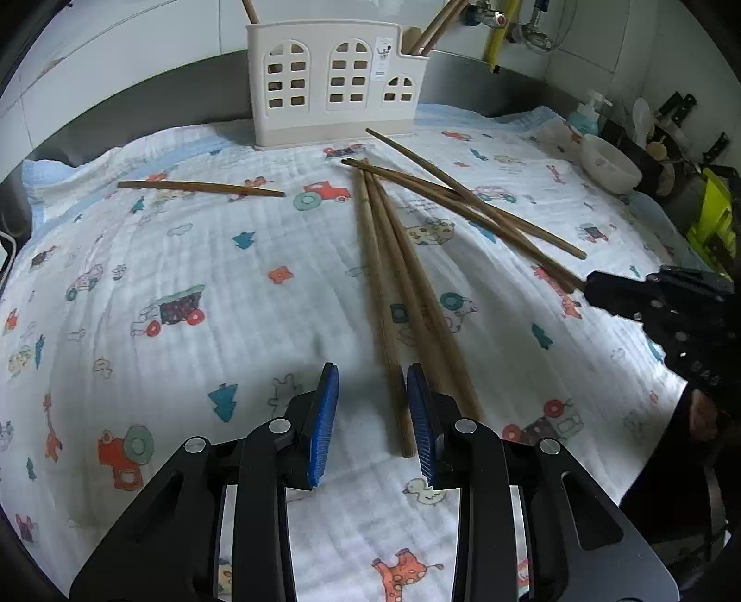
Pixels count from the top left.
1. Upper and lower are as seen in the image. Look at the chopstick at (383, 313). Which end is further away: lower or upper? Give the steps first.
Ends: lower (409, 457); upper (356, 169)
Axis, upper to lower (right, down, forward): (0.13, 0.82, -0.55)
Result: The upper end.
